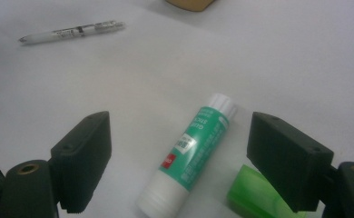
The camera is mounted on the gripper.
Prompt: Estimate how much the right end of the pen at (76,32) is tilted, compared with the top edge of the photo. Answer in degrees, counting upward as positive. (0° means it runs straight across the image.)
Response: 9

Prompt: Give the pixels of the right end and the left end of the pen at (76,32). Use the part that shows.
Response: (124,24) and (19,41)

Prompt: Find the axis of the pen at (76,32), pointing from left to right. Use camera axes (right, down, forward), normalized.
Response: x=0.99, y=-0.10, z=-0.04

